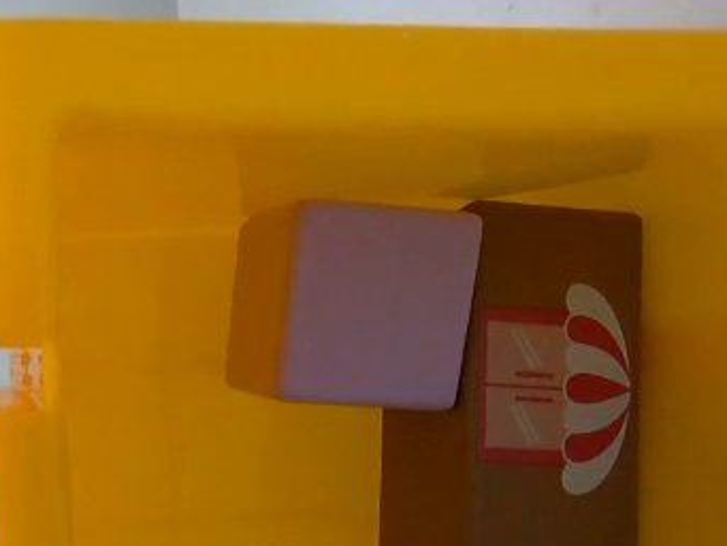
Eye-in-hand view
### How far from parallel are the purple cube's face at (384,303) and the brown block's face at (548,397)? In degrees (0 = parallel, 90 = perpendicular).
7 degrees.

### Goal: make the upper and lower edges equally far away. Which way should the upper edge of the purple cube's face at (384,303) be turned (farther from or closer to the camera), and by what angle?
Turn it farther from the camera by 3 degrees.

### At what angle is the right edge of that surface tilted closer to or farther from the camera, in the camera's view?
Farther from the camera by 26 degrees.

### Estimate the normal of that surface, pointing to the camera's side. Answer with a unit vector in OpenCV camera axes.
(0.42, 0.02, -0.91)

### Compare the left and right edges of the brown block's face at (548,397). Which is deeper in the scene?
The right edge.

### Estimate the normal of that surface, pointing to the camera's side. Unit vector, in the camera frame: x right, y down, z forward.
(0.48, -0.08, -0.88)

